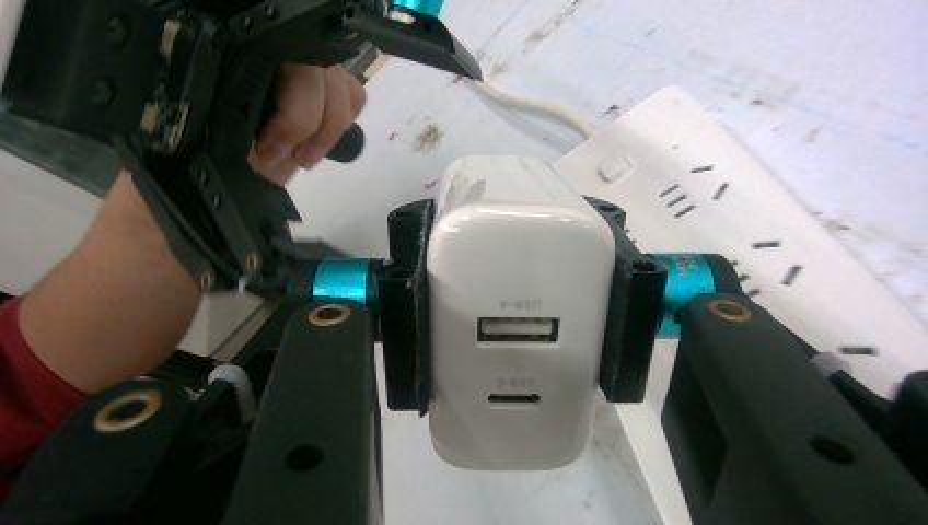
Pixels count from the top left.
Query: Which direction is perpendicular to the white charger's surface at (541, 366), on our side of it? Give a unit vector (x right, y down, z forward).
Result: [-0.02, 0.35, -0.94]
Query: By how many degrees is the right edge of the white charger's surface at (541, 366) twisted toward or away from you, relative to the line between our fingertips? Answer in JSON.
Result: {"direction": "toward", "degrees": 2}
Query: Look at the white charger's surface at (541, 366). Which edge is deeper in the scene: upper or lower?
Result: Lower.
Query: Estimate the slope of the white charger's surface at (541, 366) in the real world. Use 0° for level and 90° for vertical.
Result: 61 deg.
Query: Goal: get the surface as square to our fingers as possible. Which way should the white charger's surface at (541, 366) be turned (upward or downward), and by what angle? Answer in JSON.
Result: {"turn": "up", "degrees": 2}
